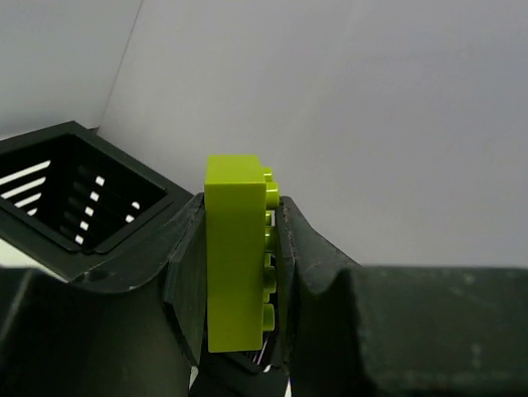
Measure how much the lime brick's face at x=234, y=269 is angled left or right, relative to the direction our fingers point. 5° right
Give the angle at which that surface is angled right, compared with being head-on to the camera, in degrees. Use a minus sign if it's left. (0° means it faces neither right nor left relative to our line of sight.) 0
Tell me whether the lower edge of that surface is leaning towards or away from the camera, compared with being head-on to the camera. Away
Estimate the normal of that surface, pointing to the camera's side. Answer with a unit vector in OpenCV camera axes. x=0.07, y=0.34, z=-0.94
